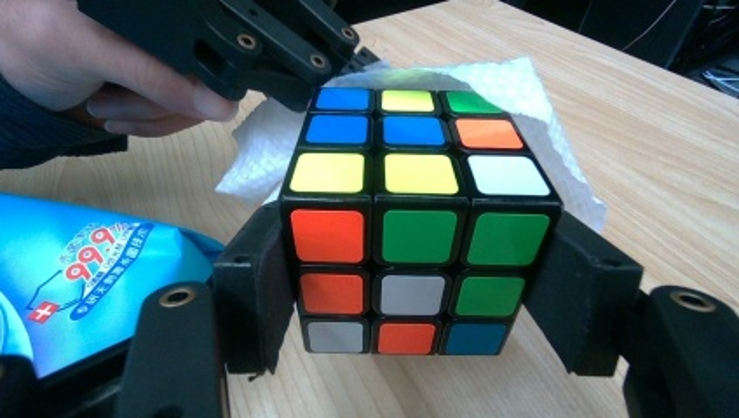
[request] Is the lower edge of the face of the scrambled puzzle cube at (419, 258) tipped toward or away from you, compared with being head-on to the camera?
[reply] Away.
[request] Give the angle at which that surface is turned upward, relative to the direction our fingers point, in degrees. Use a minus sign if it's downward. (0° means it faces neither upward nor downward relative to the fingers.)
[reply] -18
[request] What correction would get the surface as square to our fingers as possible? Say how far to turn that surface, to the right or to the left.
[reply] Turn it 1° right.
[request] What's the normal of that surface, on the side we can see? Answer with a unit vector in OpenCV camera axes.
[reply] x=-0.01, y=0.58, z=-0.82
